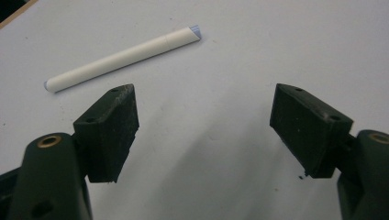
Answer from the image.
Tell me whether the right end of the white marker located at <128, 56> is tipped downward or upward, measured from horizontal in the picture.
Up.
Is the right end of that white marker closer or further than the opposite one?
Closer.
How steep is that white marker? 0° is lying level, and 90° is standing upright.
0 degrees.
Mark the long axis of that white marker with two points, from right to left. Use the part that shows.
<199, 30> and <45, 87>
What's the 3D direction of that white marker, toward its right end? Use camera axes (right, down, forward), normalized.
(0.95, -0.30, -0.12)
